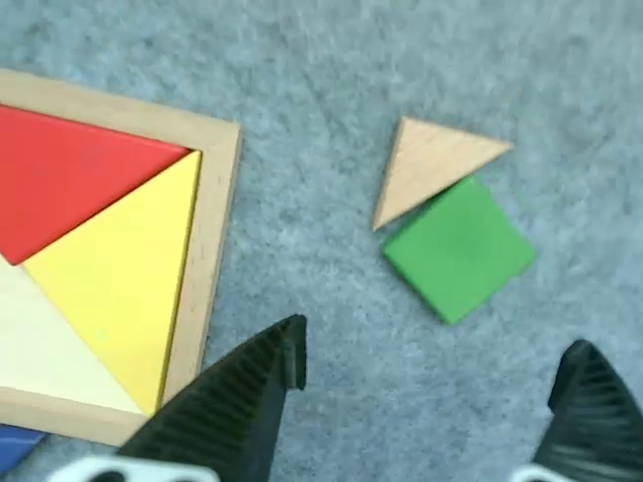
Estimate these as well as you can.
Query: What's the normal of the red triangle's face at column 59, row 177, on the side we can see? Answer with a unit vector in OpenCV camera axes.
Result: x=-0.02, y=0.25, z=-0.97
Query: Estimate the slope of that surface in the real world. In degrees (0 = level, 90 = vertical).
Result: 1°
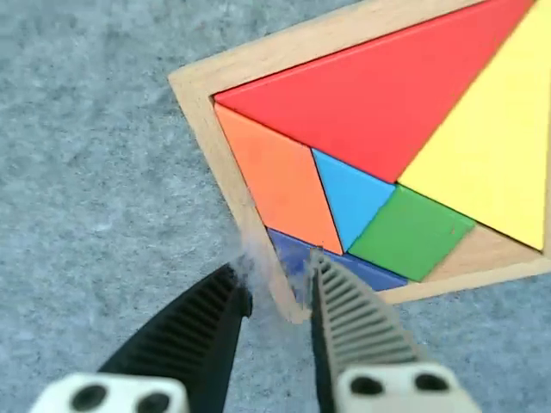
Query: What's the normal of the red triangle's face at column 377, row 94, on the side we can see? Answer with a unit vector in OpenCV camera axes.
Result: x=-0.05, y=0.54, z=-0.84
